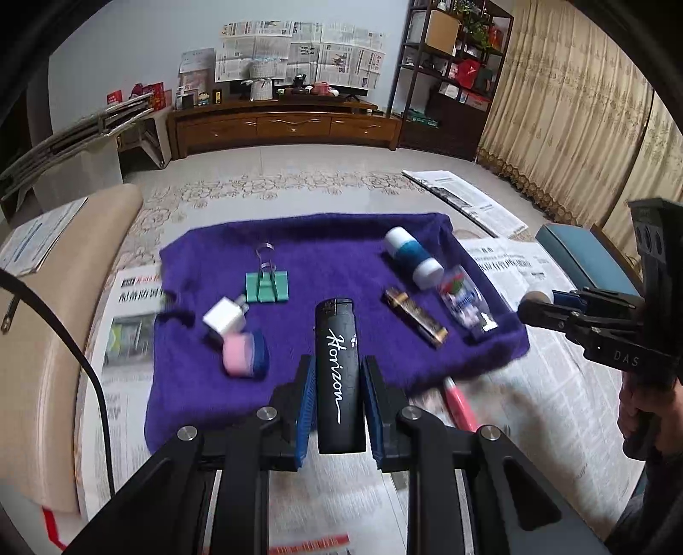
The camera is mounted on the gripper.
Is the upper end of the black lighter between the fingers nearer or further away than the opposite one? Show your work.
Ends: upper (333, 298); lower (342, 454)
Axis, lower to upper (right, down, forward): [-0.06, -0.82, 0.57]
Result: Further away.
